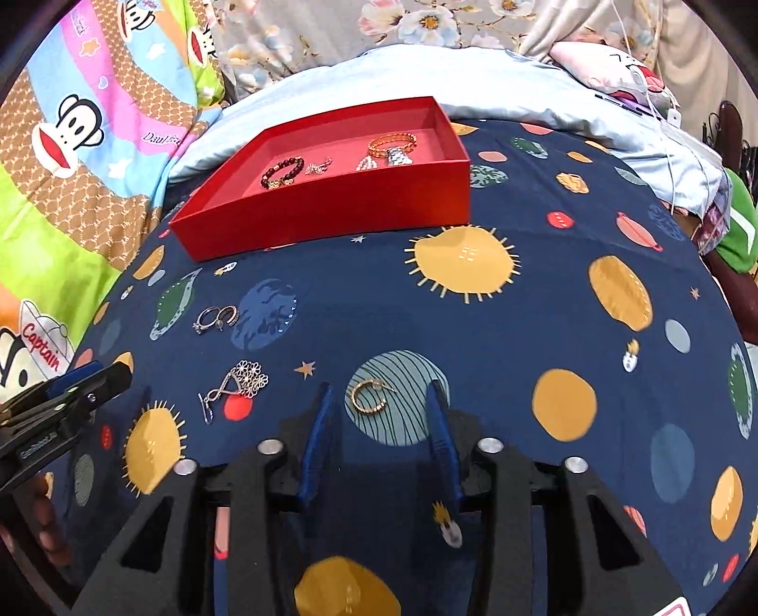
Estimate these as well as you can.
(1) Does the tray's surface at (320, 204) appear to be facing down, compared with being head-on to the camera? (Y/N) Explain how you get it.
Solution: Normal (right, down, forward): [-0.05, 0.79, -0.61]
Result: Y
